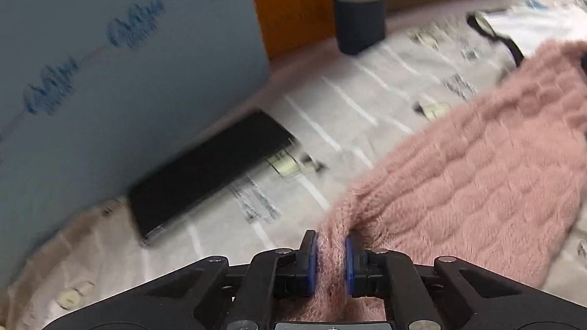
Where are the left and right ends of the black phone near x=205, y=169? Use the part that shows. x=129, y=221 and x=283, y=119
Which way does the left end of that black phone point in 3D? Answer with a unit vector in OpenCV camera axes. [-0.80, 0.54, -0.27]
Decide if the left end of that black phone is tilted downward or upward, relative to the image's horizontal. down
